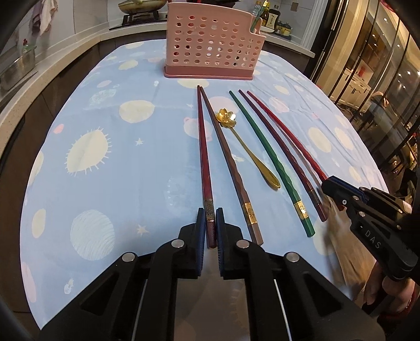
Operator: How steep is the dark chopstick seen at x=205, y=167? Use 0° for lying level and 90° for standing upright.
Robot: 1 deg.
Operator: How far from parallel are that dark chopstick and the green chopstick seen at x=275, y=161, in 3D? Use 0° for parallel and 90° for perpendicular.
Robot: 11 deg.
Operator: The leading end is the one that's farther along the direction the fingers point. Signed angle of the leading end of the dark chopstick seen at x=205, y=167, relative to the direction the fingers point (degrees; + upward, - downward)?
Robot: 42
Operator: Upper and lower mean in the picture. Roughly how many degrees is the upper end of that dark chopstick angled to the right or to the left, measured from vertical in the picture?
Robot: 5 deg to the left.
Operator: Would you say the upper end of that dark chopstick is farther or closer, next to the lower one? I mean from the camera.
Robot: Farther.
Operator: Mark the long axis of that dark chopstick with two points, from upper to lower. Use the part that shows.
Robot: x=198, y=85 and x=212, y=248
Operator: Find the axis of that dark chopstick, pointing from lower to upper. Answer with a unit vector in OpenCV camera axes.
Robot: x=-0.09, y=-0.84, z=0.54
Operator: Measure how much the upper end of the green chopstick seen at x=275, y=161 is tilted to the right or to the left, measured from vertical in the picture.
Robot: 29 deg to the left.
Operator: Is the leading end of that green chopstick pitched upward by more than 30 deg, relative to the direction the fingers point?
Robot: Yes.
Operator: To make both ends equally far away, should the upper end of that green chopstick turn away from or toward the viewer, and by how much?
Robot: Turn it 30 deg toward the viewer.
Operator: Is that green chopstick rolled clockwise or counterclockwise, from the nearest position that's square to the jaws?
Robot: Counterclockwise.
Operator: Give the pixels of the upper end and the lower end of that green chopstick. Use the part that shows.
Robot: x=229, y=91 and x=311, y=236
